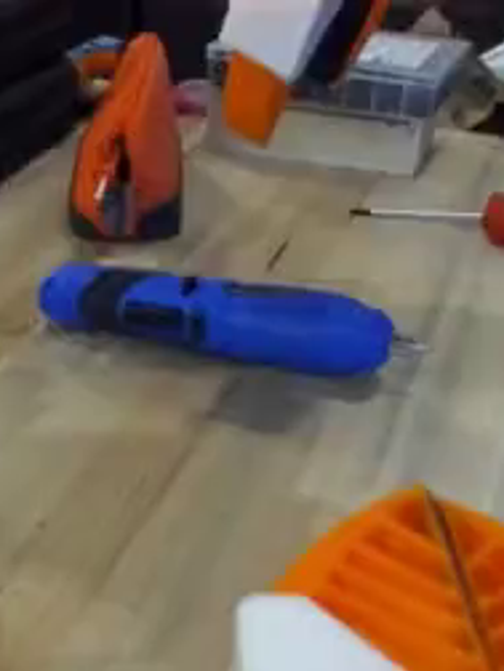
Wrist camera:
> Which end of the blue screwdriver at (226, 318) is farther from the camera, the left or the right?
left
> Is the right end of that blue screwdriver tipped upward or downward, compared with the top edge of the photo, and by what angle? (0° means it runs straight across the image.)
down by 9 deg
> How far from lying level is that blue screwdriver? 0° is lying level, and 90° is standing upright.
2 deg
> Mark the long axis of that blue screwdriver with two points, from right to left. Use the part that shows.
(411, 347) and (41, 290)
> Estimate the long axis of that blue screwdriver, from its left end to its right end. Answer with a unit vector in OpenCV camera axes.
(0.96, 0.15, -0.23)
